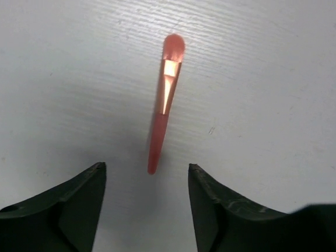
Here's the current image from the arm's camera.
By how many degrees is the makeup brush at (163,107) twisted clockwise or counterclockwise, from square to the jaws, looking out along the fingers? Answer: 12 deg clockwise
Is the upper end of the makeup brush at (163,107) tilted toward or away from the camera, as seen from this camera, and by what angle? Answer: 7 deg toward the camera
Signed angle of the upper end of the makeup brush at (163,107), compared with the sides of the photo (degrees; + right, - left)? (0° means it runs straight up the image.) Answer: 10
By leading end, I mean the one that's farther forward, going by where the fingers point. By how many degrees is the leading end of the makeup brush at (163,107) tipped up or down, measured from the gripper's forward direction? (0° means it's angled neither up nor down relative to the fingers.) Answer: 54 deg up
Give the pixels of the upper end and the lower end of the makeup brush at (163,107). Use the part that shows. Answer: (176,34) and (151,174)
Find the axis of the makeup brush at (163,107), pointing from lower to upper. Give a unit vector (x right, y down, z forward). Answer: [0.18, -0.97, -0.18]
